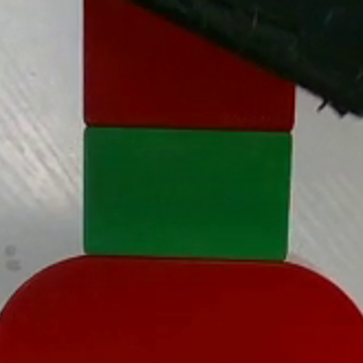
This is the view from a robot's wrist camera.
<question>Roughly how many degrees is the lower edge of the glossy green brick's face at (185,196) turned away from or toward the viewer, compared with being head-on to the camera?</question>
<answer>away from the viewer by 1 deg</answer>
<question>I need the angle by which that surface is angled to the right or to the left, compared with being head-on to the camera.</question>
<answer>to the left by 4 deg</answer>
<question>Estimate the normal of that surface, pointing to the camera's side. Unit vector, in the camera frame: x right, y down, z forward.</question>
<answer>[-0.07, -0.01, -1.00]</answer>
